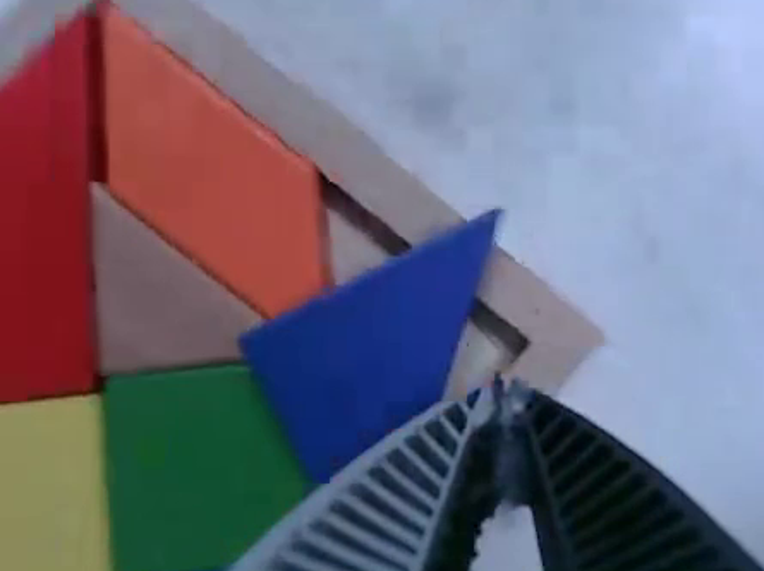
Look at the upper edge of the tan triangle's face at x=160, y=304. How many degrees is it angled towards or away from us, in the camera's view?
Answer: 1° away from us
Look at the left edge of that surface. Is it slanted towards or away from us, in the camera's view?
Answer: away from us
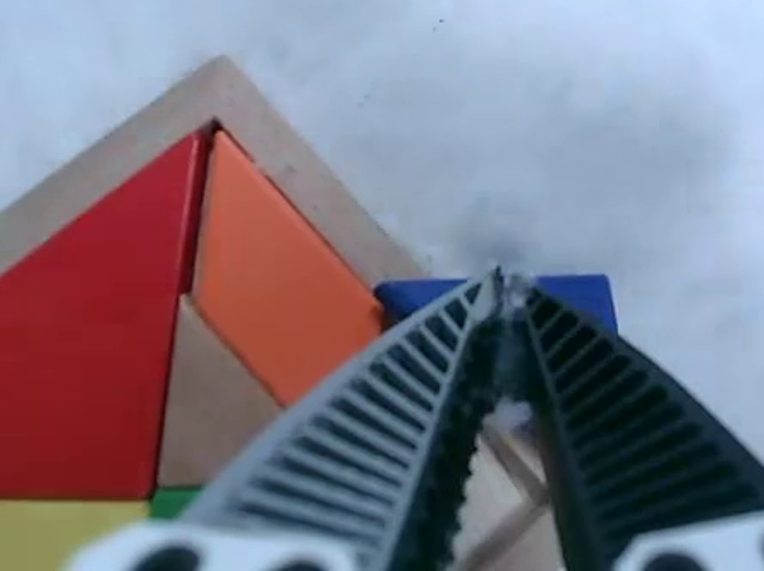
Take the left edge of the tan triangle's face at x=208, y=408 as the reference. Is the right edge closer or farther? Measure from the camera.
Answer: closer
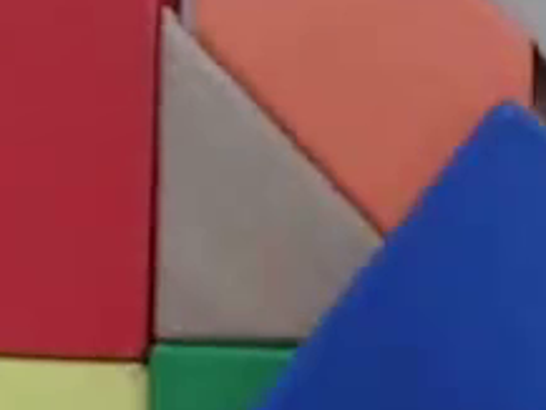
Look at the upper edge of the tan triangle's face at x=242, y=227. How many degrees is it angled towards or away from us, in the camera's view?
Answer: 1° away from us
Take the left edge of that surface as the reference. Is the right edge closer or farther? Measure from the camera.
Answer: closer
